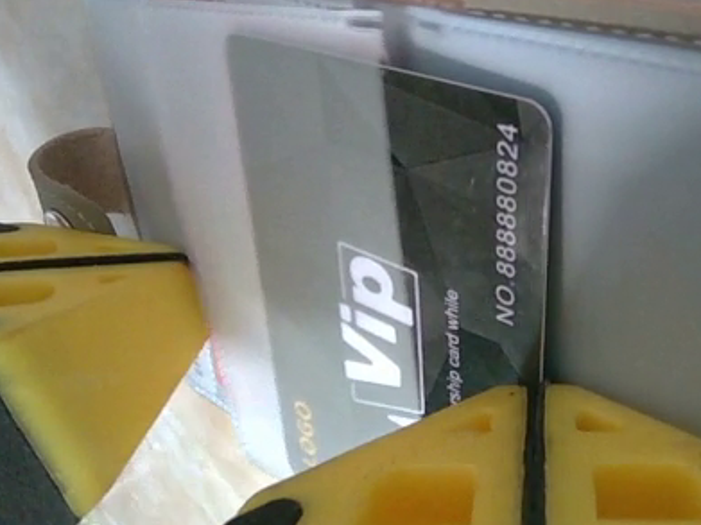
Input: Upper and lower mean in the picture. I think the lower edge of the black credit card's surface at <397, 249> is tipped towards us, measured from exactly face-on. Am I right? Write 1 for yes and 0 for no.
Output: 0
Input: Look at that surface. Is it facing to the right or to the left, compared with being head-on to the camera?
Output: left
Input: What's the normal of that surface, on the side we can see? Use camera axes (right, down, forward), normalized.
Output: (-0.72, 0.39, -0.57)
